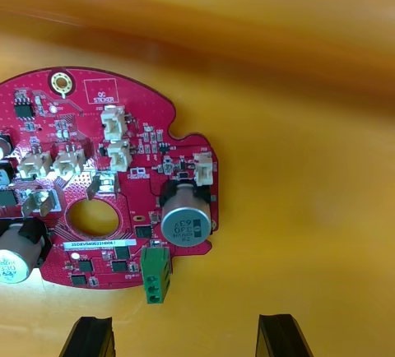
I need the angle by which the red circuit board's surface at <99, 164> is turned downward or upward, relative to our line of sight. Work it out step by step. Normal (right, down, forward): [0.03, 0.50, -0.86]
Result: 29 deg downward
